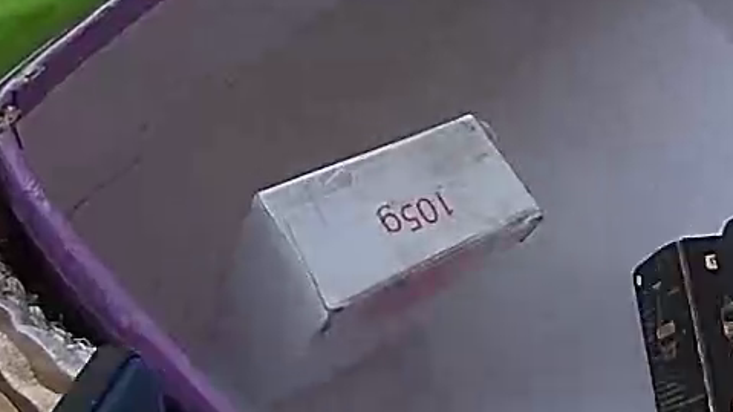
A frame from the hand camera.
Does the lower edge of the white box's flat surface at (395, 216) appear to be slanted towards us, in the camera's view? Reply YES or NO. YES
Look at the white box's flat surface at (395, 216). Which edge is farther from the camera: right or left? Right.
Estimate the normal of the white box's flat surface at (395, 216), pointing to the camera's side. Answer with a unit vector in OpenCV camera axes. x=0.25, y=-0.40, z=-0.88
